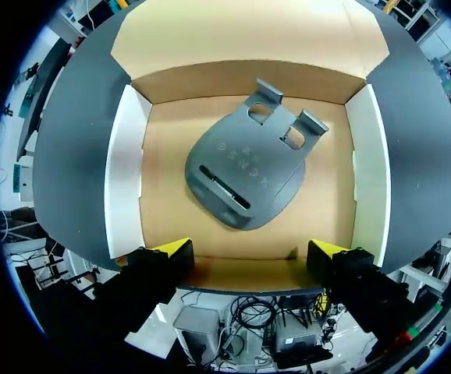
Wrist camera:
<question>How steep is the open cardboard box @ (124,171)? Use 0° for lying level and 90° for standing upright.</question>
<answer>2°</answer>
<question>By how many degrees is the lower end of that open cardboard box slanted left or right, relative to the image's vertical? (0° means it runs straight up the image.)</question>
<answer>3° left</answer>
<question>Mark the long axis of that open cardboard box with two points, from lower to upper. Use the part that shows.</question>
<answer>(130,257) and (139,87)</answer>
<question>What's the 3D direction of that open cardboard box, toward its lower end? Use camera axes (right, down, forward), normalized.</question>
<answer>x=-0.02, y=1.00, z=0.01</answer>
